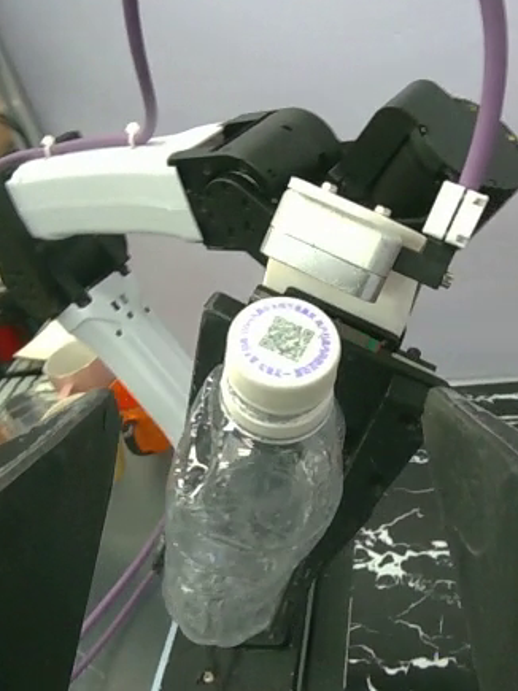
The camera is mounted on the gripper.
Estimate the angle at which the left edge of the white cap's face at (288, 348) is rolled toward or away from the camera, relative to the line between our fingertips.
Toward the camera by 6 degrees
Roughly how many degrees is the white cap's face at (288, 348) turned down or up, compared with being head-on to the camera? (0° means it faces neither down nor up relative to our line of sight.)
Up by 34 degrees
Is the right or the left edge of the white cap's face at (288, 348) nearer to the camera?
The left edge
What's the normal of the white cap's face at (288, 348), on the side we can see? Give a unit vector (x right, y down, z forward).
(0.08, -0.57, -0.82)
